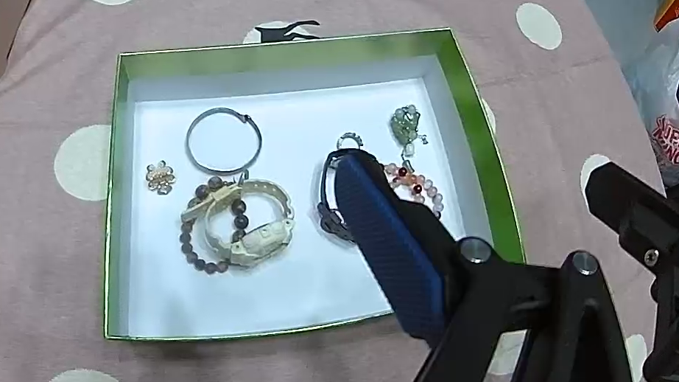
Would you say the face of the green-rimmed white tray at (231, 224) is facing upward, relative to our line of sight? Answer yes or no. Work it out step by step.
Normal (right, down, forward): [0.25, -0.30, -0.92]
Result: Yes.
